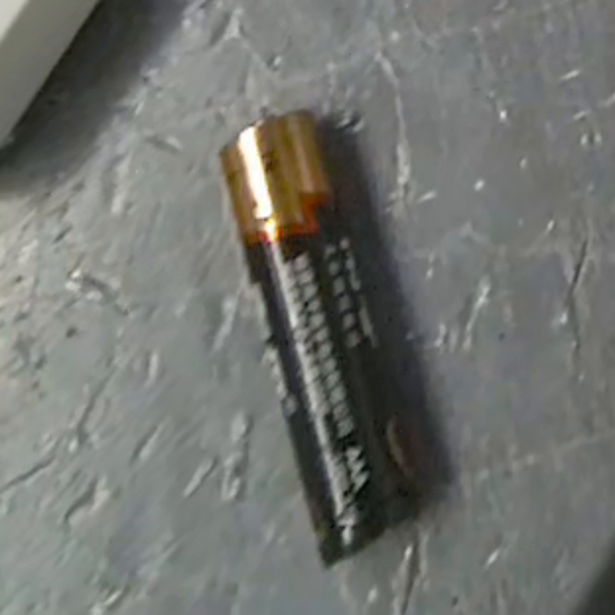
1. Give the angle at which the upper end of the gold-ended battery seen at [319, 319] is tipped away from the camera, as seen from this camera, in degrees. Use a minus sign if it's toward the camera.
7
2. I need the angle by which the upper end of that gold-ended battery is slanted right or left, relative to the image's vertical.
Left by 15 deg.
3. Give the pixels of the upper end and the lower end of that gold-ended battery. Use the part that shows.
[265, 119] and [377, 536]
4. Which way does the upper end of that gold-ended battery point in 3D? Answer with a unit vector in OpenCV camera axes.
x=-0.37, y=-0.92, z=0.13
